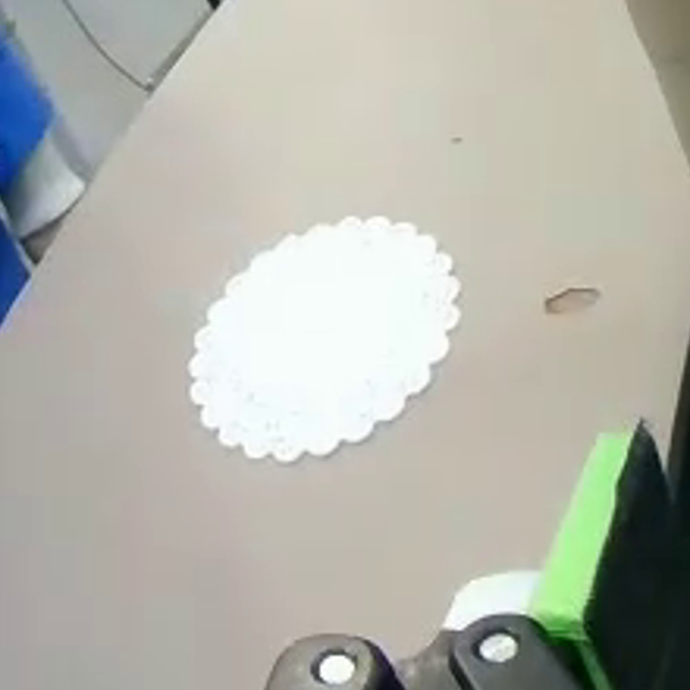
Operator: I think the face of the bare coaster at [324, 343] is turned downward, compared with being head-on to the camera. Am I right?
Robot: nope
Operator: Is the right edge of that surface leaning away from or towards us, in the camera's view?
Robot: towards
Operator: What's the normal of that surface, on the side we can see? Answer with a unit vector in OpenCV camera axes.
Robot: [-0.42, -0.63, -0.65]
